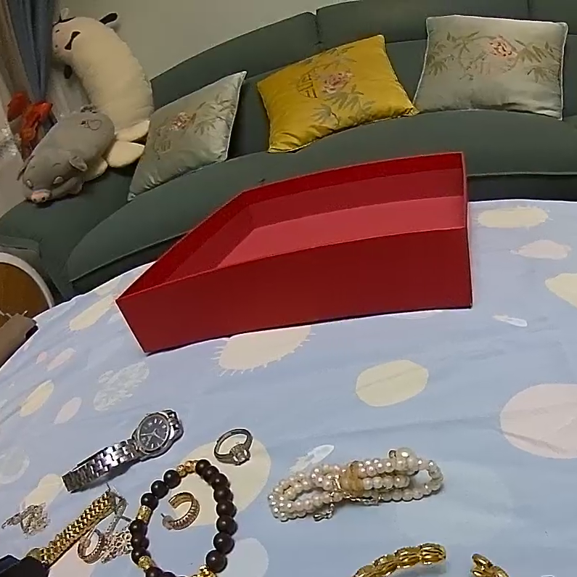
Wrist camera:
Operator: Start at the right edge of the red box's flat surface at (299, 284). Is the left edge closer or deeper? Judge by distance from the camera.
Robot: Deeper.
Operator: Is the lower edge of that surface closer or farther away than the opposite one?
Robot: Farther away.
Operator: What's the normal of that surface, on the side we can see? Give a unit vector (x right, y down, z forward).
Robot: (-0.29, 0.50, -0.82)
